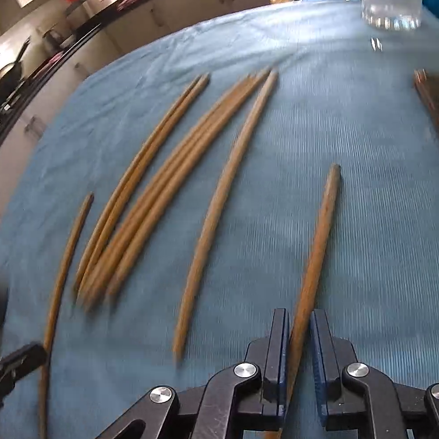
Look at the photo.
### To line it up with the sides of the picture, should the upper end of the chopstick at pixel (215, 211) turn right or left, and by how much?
Turn it left by 19°.

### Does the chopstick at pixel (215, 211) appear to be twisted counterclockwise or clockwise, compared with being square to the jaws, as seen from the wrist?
Clockwise.

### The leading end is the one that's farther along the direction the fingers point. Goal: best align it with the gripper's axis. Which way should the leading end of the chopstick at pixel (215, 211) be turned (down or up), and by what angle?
Turn it down by 54°.

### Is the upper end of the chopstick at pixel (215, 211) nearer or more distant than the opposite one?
More distant.

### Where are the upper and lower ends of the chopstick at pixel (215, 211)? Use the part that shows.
(274, 71) and (173, 358)

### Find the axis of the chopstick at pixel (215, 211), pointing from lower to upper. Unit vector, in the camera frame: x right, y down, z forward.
(0.29, -0.88, 0.37)

